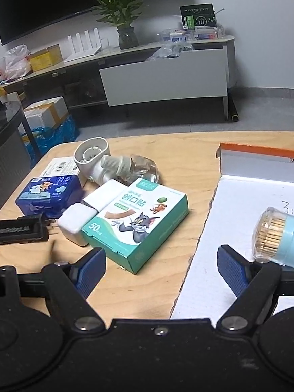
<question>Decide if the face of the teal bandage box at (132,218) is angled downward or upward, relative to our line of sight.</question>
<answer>Up.</answer>
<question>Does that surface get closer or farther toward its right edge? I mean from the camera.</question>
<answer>Closer.</answer>
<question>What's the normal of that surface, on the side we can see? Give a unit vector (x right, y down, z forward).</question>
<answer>(-0.19, -0.75, -0.63)</answer>
